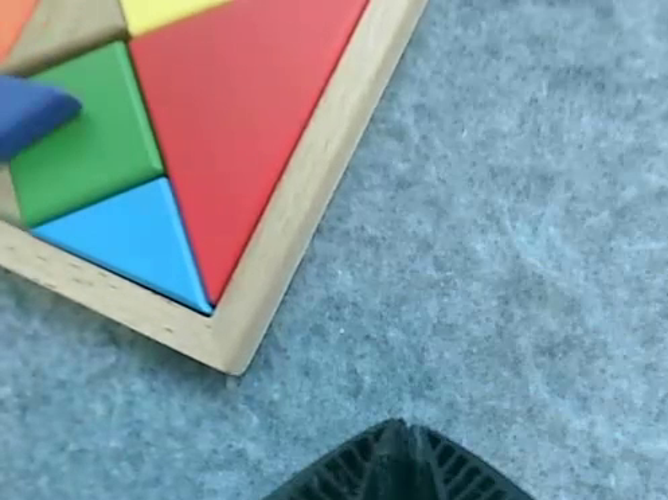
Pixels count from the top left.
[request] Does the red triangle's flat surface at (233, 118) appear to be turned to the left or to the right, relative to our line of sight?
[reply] left
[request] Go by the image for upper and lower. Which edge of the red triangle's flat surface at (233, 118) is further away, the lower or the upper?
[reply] upper
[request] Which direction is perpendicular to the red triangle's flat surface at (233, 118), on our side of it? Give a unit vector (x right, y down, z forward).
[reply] [-0.21, -0.25, -0.95]
